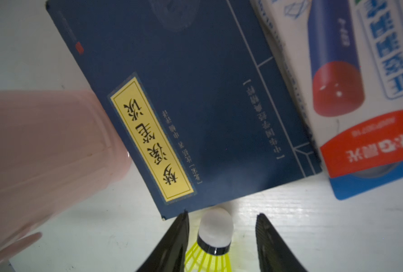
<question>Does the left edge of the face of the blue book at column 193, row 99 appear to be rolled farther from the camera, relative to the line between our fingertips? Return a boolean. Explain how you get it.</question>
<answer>Normal (right, down, forward): x=-0.39, y=0.27, z=-0.88
Line between the fingertips: x=0.99, y=0.01, z=-0.11
Result: true</answer>
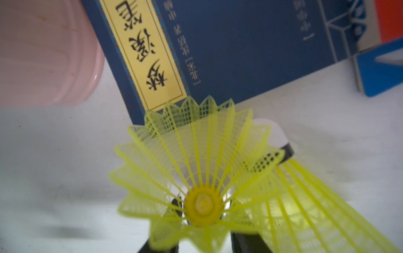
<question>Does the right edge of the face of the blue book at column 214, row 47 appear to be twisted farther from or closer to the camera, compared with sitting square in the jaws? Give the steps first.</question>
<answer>Normal (right, down, forward): x=-0.18, y=0.20, z=-0.96
Line between the fingertips: x=1.00, y=0.01, z=-0.01
Result: closer</answer>
